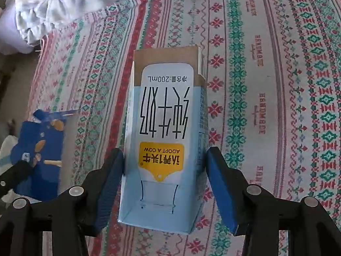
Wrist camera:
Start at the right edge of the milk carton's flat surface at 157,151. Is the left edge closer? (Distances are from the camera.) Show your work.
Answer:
Normal (right, down, forward): [-0.21, -0.15, -0.97]
Result: no
